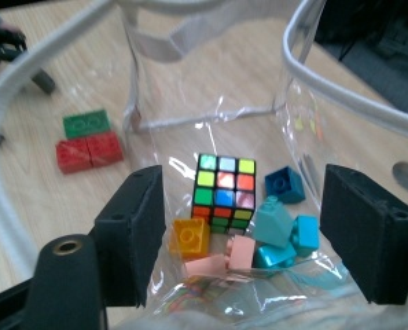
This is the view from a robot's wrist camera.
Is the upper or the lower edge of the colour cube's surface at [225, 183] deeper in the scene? Upper.
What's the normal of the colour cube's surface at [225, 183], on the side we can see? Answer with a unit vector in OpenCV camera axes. [0.06, -0.57, -0.82]
